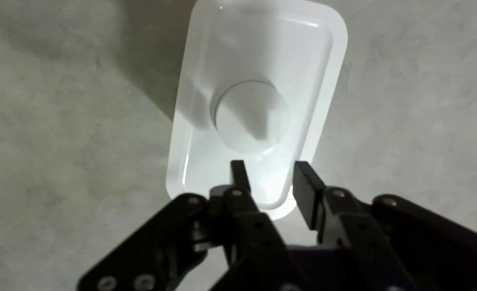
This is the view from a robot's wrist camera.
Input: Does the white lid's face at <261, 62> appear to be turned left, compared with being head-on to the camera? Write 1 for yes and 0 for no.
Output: 0
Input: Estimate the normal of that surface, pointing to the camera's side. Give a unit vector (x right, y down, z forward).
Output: [0.13, 0.17, -0.98]
